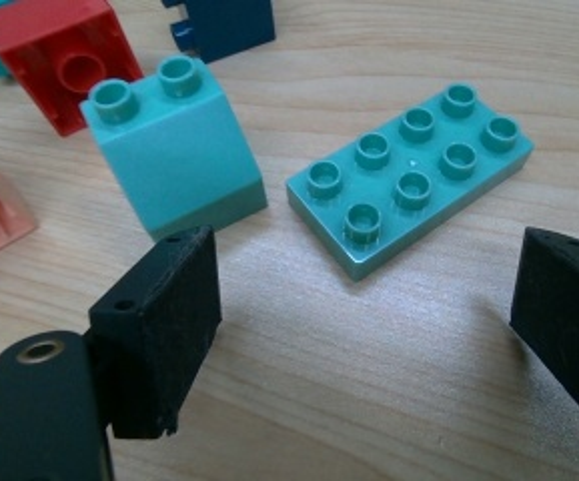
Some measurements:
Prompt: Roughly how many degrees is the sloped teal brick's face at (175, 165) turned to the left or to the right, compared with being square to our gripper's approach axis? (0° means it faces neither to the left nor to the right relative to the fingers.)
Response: Right by 21°

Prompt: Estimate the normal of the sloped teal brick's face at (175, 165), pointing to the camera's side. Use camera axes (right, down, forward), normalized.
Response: [0.27, 0.20, -0.94]

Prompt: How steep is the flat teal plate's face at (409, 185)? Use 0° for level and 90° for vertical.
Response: 2°

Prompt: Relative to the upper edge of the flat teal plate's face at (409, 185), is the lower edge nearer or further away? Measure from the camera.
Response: Nearer

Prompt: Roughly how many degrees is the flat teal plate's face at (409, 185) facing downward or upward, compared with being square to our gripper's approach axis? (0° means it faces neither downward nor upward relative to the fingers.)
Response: Up by 46°

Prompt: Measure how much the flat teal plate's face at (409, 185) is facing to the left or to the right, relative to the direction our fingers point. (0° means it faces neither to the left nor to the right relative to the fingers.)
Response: Right by 1°

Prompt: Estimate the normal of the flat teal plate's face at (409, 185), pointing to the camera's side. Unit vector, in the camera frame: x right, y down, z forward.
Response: [-0.06, -0.46, -0.88]

